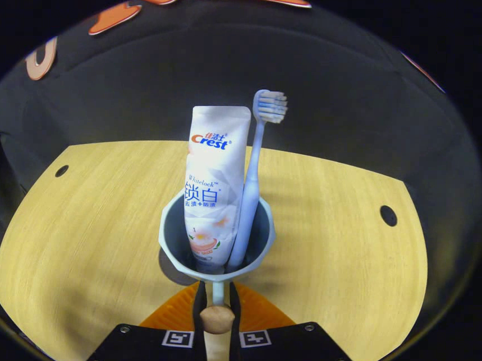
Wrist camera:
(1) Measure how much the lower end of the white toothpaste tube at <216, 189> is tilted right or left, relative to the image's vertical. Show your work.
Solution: Ends: lower <210, 273>; upper <221, 104>
Result: 4 degrees left
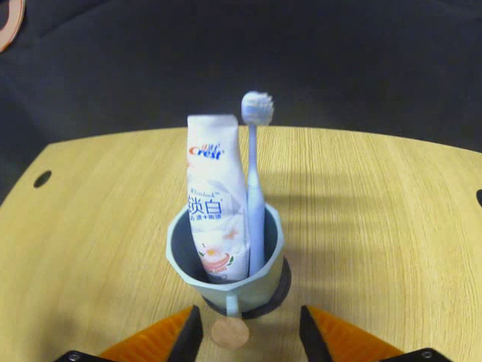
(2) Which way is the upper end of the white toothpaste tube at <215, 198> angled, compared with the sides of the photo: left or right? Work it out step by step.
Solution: Ends: upper <204, 114>; lower <229, 282>
Result: Left
